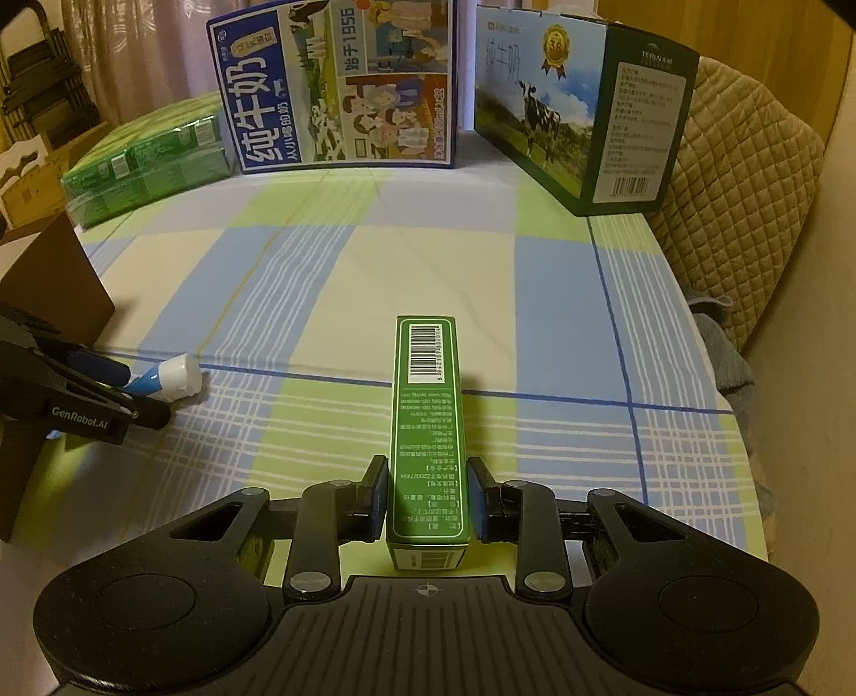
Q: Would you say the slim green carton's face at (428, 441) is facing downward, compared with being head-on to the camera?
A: No
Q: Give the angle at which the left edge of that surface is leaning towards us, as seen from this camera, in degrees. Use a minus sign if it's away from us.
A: 0
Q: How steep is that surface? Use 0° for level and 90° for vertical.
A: 1°
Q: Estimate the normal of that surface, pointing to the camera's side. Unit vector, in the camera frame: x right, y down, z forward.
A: [0.00, -0.65, -0.76]
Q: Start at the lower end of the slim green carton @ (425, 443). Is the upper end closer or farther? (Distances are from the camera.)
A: Farther
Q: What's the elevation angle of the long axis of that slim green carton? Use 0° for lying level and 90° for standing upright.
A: 0°
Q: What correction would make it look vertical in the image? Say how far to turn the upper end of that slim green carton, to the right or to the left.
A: 0°
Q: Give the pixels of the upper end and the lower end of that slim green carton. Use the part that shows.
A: (425, 316) and (426, 570)
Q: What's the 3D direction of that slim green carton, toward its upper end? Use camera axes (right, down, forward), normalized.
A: [0.00, -0.76, 0.65]
